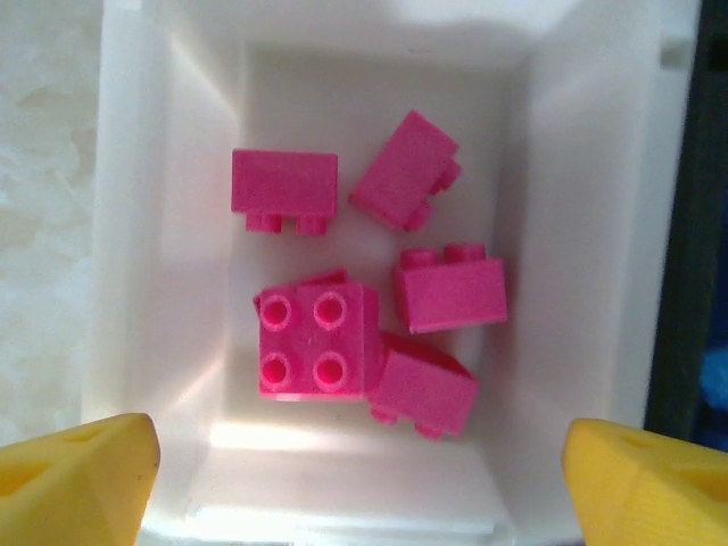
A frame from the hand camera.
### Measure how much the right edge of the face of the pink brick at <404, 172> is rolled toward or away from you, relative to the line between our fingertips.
Away from me by 2°.

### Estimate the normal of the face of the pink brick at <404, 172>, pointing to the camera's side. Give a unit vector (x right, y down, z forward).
x=0.05, y=0.07, z=-1.00

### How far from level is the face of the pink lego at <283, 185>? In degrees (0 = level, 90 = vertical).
2°.

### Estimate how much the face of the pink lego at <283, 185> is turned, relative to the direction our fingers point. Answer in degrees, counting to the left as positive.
-3

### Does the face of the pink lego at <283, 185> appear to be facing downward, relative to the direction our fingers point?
No.

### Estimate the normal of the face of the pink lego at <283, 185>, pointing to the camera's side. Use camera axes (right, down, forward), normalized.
x=0.05, y=0.05, z=-1.00

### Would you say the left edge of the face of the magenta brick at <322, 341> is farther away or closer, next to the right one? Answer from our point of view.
Farther away.

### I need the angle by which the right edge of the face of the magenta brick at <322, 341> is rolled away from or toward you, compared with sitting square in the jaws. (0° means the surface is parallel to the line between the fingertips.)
Toward me by 5°.

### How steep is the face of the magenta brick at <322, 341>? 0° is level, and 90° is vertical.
9°.

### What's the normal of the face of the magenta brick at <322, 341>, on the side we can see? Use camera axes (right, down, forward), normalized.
x=-0.07, y=-0.05, z=-1.00

